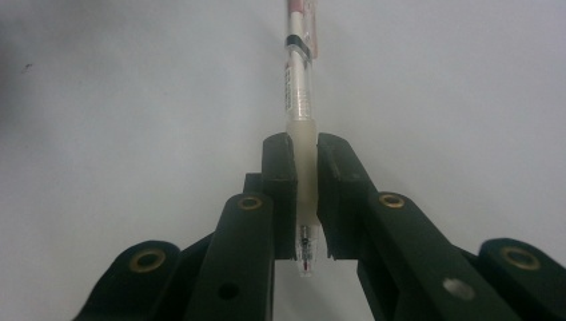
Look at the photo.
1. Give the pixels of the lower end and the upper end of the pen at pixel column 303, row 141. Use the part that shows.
column 308, row 276 and column 297, row 0
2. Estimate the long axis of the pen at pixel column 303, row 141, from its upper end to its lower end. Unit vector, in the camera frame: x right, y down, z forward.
(0.02, 0.96, -0.29)
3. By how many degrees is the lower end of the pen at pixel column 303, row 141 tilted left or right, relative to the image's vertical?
2° right
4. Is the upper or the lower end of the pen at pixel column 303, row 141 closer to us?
the lower end
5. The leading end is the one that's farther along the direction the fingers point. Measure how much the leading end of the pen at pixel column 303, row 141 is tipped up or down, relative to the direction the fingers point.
55° up
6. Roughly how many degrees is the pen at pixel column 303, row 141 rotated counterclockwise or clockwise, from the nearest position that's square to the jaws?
1° counterclockwise
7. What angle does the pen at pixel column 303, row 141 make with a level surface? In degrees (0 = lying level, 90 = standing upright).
8°
